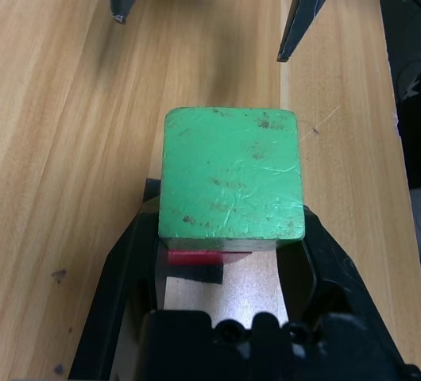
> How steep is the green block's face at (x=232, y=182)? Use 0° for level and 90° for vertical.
9 degrees
